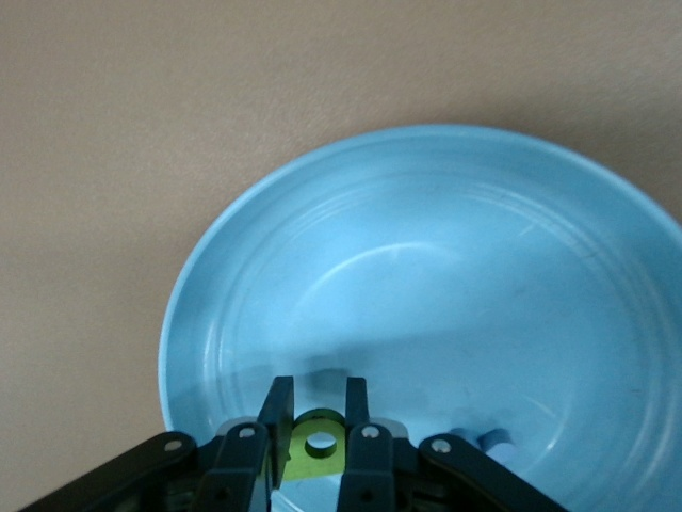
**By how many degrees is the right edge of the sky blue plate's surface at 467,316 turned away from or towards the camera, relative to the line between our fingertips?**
towards by 9°

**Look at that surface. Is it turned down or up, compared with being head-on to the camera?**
down

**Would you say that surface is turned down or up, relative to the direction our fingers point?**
down

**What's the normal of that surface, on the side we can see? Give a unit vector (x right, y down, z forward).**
[-0.16, 0.24, -0.96]

